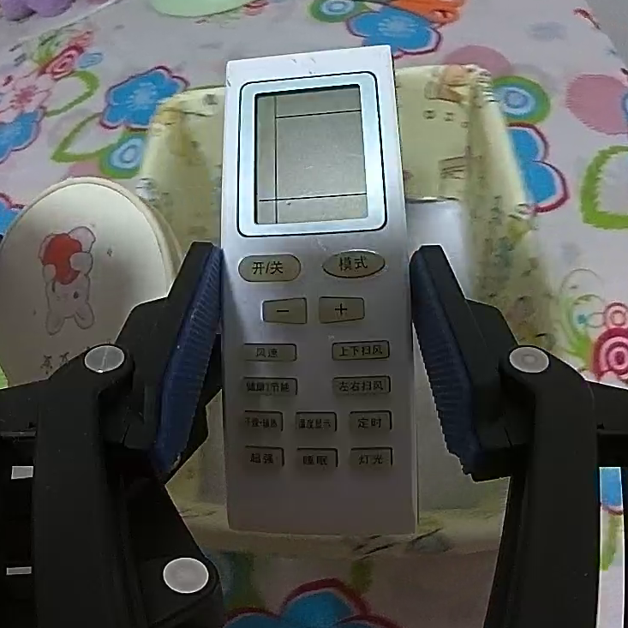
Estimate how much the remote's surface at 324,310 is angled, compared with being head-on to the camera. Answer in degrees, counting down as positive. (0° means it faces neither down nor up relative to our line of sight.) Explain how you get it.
Normal (right, down, forward): x=-0.16, y=-0.03, z=-0.99
Result: -2
